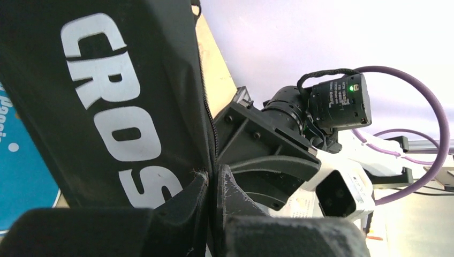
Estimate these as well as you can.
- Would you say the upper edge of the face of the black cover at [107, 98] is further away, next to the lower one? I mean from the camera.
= no
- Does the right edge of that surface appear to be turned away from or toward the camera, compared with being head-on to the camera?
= toward the camera
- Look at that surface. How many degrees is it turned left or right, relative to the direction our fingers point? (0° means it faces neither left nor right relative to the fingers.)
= 12° left
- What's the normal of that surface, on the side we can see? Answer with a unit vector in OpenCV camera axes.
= (-0.19, 0.30, -0.93)
